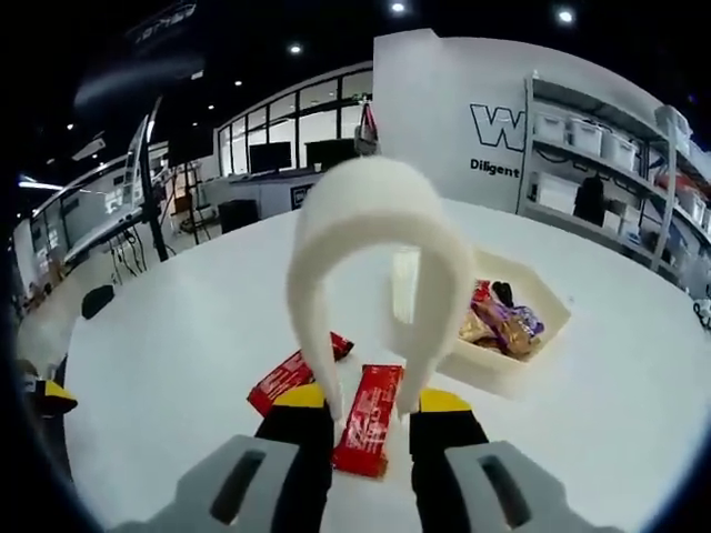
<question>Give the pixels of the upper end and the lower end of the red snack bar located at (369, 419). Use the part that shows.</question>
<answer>(383, 362) and (354, 474)</answer>
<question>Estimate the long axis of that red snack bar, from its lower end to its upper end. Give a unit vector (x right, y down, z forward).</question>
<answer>x=0.27, y=-0.50, z=0.83</answer>
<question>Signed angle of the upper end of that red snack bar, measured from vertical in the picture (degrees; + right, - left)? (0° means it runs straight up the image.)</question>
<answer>15</answer>
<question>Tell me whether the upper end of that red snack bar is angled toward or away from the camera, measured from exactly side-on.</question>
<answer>away from the camera</answer>
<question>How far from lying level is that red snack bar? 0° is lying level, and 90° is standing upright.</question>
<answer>2°</answer>
